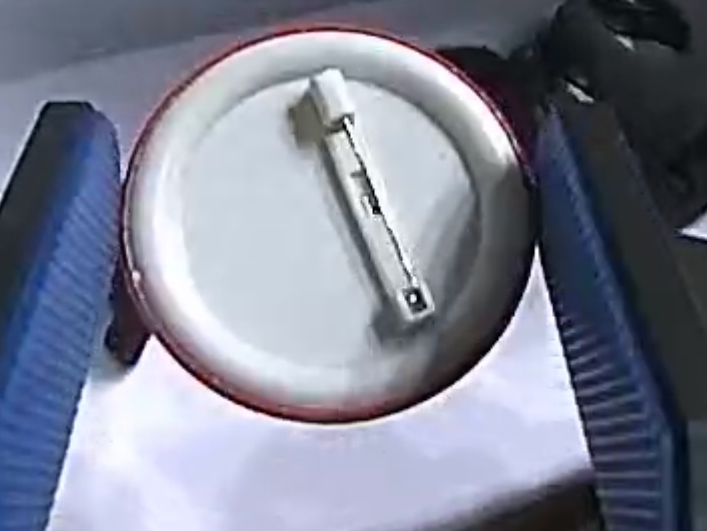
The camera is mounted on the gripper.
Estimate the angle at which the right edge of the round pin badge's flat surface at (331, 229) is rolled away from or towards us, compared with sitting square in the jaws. 0°.
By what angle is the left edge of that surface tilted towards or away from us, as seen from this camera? Towards us by 1°.
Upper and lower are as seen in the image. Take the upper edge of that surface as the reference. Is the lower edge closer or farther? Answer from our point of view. Closer.
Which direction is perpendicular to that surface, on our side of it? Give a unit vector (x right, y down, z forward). [0.03, -0.20, -0.98]
